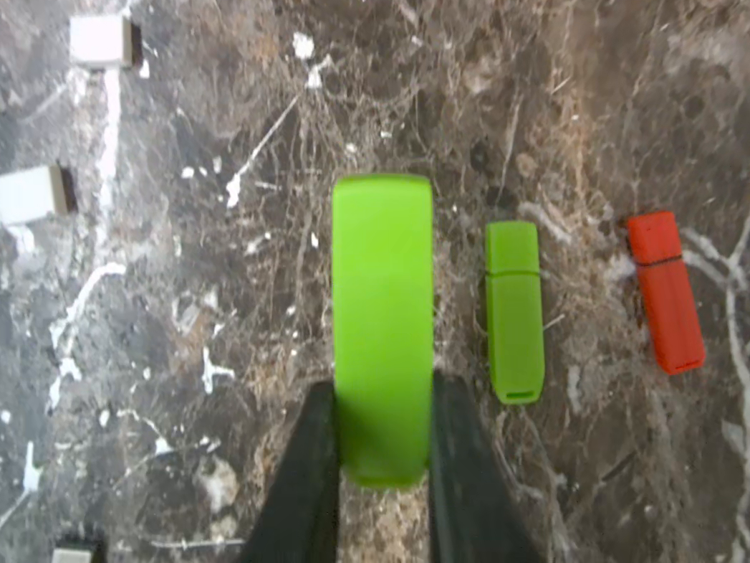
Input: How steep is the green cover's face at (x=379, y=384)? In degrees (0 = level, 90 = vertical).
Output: 16°.
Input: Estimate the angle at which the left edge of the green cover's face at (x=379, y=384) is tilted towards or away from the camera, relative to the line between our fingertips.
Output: Away from the camera by 3°.
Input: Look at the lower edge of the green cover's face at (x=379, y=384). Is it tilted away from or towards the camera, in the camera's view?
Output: Away from the camera.
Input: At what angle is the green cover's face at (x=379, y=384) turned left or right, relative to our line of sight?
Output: Left by 5°.
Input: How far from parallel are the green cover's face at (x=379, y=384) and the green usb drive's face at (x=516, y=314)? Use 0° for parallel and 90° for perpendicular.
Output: 16°.
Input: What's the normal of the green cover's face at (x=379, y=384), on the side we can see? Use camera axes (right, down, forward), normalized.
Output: [-0.08, 0.38, -0.92]
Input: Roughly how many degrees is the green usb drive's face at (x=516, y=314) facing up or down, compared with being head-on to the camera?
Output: Down by 11°.
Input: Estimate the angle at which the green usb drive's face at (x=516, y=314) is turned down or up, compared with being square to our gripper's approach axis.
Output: Up by 35°.
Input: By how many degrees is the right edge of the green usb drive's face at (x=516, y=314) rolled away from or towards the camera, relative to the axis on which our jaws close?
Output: Away from the camera by 5°.
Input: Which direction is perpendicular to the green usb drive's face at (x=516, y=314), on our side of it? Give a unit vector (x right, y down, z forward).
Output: [0.05, 0.14, -0.99]
